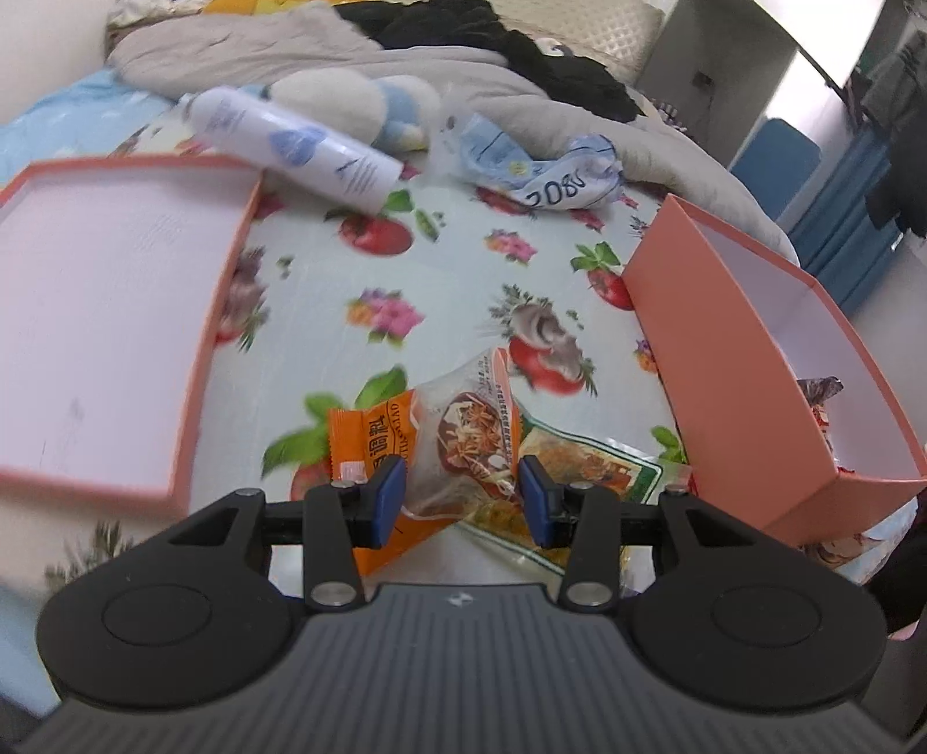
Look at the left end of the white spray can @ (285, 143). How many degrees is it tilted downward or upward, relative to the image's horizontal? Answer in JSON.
{"direction": "up", "degrees": 25}
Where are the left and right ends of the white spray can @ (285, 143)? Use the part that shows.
(181, 98) and (389, 194)
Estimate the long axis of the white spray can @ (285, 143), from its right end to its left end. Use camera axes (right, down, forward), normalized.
(-0.83, -0.38, -0.41)
